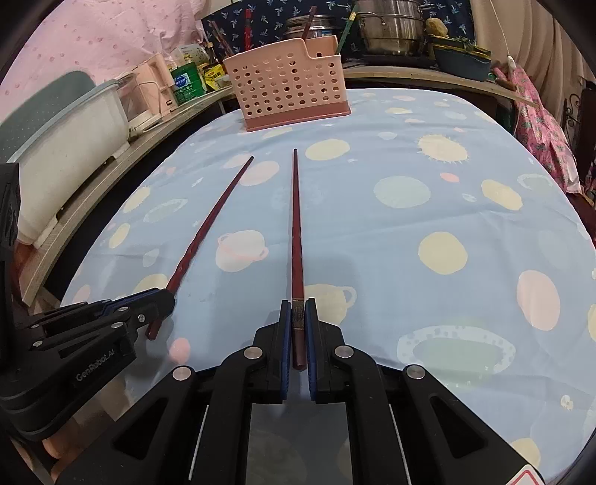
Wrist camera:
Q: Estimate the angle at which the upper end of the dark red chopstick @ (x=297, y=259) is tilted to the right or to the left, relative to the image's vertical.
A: 1 deg to the left.
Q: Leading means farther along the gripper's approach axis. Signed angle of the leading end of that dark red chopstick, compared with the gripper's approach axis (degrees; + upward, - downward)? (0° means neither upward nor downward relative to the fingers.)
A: 32
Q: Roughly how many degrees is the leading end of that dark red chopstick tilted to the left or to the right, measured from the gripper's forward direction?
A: 2 deg to the left.
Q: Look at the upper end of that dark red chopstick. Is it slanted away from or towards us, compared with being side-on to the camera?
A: Away from us.
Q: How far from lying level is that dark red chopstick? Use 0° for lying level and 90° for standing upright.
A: 3 deg.
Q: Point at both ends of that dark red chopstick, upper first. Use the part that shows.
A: (x=295, y=149) and (x=299, y=370)
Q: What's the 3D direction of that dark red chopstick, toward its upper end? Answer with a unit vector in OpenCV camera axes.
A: [-0.02, -0.71, 0.71]
